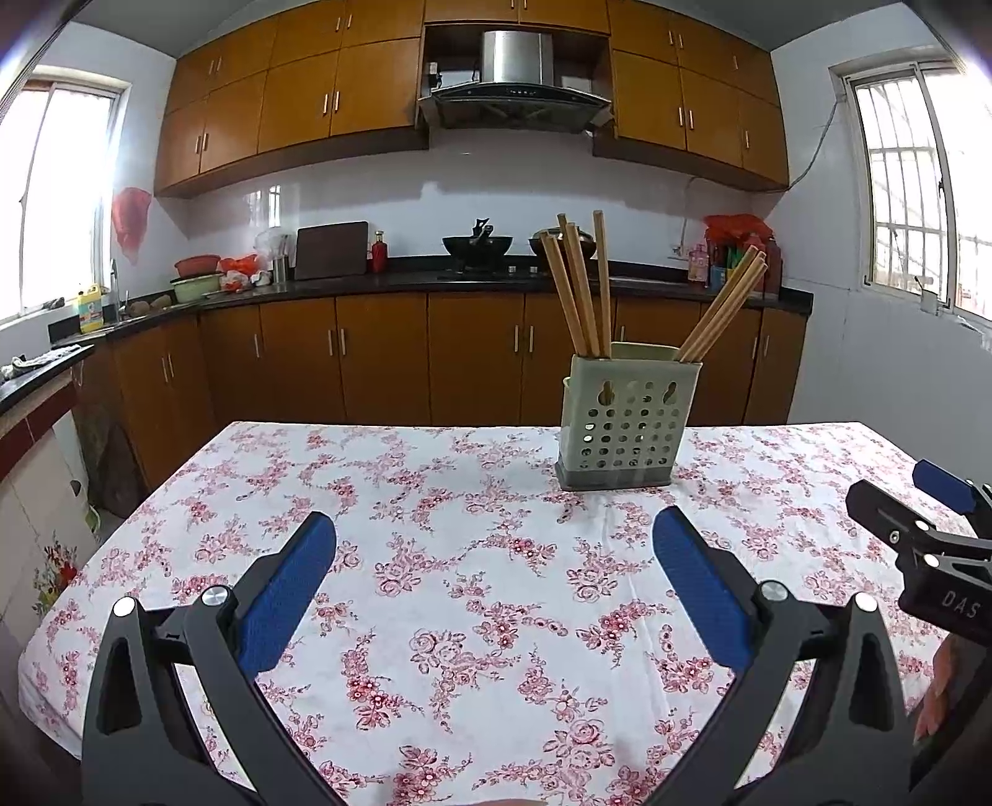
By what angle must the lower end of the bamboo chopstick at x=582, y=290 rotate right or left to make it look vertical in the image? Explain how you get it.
Ends: lower x=595, y=357; upper x=567, y=223
Result: turn it 12° left
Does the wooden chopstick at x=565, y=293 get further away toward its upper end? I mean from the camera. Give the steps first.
Ends: upper x=545, y=230; lower x=583, y=357
Axis, lower to upper (right, down, forward): (-0.34, -0.72, -0.61)
Result: no
